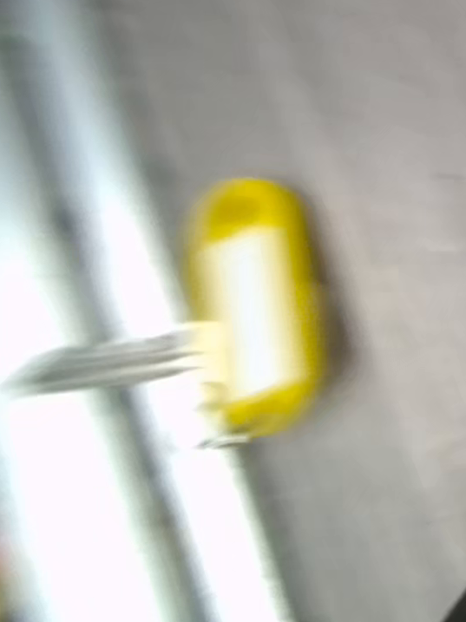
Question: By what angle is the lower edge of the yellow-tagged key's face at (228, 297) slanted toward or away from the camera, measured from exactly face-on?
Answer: 1° toward

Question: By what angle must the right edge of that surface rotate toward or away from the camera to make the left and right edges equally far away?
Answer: Turn it 39° away from the camera

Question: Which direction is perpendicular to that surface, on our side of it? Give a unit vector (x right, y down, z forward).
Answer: x=-0.62, y=0.01, z=-0.78

